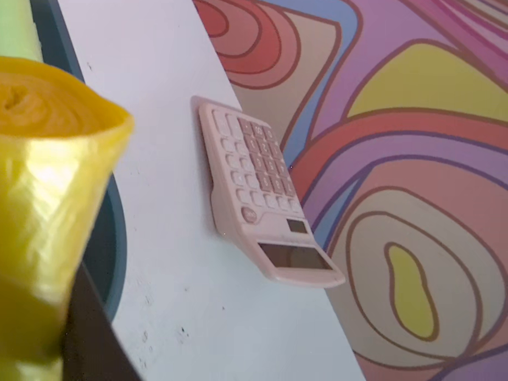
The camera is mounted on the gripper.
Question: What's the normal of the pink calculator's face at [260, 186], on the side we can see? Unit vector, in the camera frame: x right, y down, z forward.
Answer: x=0.86, y=-0.24, z=-0.44

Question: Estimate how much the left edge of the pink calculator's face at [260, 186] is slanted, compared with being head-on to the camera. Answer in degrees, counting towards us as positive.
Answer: 63

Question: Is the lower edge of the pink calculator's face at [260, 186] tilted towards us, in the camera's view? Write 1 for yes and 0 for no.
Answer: 1

